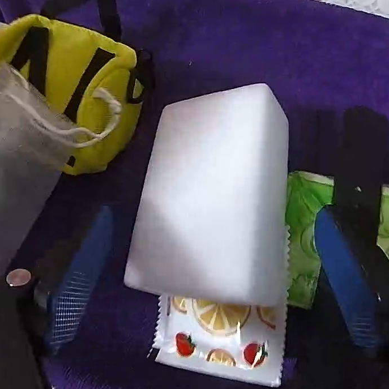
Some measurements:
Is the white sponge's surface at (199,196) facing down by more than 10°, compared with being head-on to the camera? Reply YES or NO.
NO
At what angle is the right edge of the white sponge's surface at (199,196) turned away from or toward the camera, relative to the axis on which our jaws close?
toward by 29°
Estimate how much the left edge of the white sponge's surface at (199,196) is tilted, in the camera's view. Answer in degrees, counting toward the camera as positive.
-33
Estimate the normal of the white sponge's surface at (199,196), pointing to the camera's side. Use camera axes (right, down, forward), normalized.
(-0.53, -0.34, -0.78)
